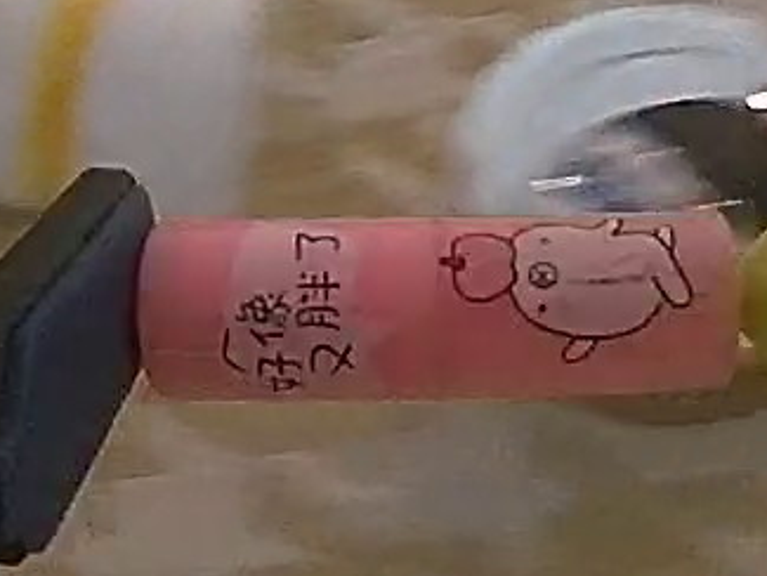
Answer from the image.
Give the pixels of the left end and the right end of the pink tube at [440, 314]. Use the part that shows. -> [140, 325] and [740, 292]
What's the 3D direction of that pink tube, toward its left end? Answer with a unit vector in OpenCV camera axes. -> x=-1.00, y=0.05, z=0.02
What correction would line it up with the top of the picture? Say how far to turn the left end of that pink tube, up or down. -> Turn it 3 degrees up.
